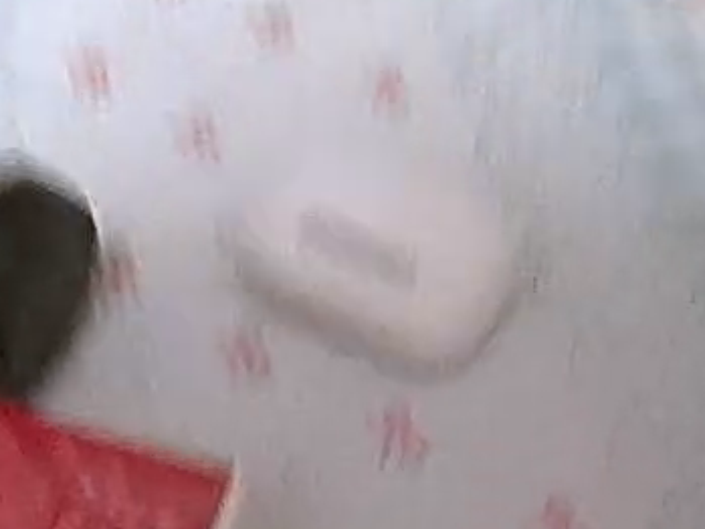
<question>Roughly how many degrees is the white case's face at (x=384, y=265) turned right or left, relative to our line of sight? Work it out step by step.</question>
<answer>Normal (right, down, forward): x=0.04, y=-0.58, z=-0.81
Result: right by 4 degrees</answer>
